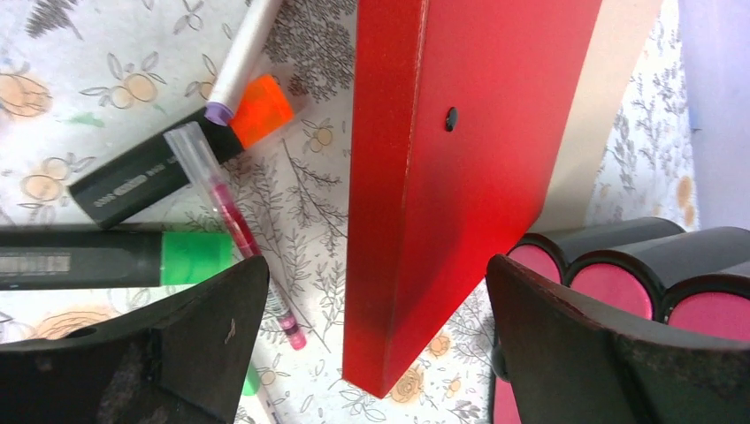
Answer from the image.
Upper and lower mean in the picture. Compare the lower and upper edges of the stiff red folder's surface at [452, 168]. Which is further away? the lower edge
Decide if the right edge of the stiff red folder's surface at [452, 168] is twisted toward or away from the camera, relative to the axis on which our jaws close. away
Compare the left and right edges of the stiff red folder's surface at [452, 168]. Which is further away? the right edge
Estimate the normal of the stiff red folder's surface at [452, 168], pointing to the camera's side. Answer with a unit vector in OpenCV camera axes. [0.82, 0.28, -0.50]
